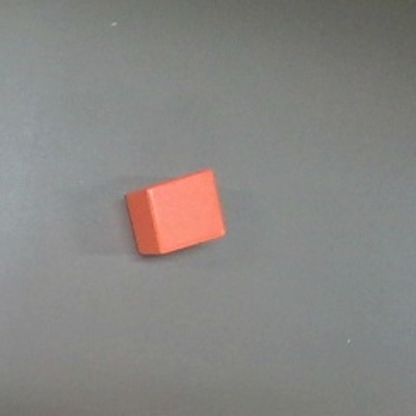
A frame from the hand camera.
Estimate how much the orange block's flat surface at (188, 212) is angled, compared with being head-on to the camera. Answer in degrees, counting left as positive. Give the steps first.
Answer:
Normal (right, down, forward): (0.39, -0.02, -0.92)
Result: -21
